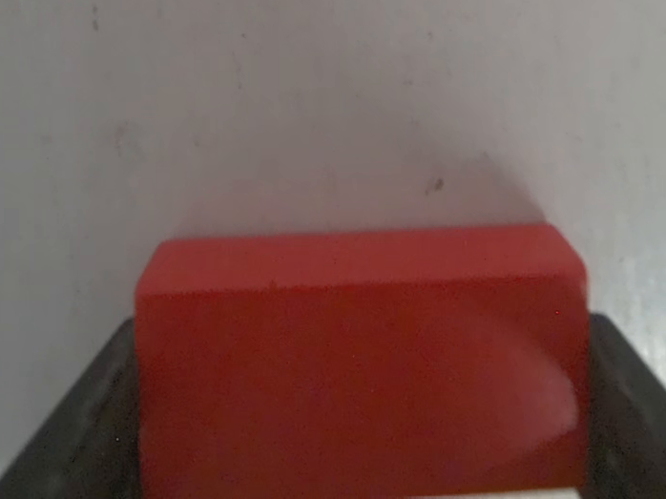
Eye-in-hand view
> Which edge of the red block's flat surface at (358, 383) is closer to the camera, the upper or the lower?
Upper
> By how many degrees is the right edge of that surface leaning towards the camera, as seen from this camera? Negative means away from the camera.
-4
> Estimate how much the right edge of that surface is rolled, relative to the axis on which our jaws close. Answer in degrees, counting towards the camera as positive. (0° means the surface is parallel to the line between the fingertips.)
-1
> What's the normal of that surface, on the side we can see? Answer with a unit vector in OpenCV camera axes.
x=0.04, y=0.33, z=-0.94
